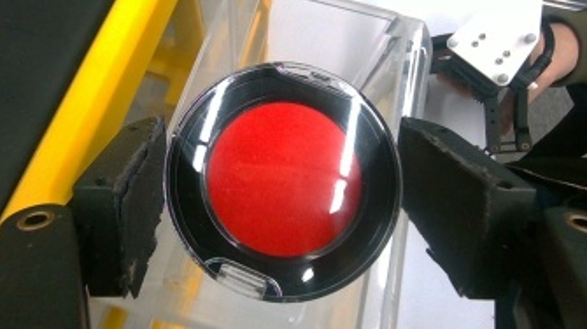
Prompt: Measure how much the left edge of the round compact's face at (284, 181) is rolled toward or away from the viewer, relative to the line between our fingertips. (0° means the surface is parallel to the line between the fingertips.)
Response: 0 deg.

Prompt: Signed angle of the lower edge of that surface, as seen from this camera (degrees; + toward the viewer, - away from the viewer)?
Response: 5

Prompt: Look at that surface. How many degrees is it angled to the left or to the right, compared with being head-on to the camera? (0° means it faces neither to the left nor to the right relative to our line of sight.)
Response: Right by 5 deg.

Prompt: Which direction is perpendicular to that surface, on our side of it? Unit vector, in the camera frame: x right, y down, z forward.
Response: [0.11, -0.12, -0.99]

